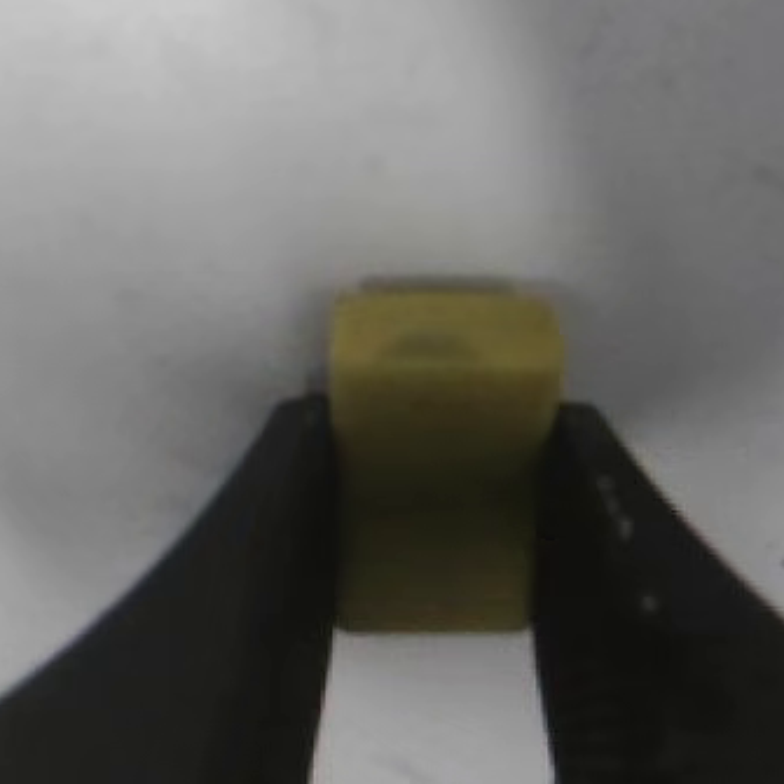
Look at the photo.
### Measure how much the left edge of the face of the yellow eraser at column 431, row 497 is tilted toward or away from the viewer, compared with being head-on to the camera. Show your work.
Normal (right, down, forward): x=-0.03, y=0.51, z=-0.86
Result: 0°

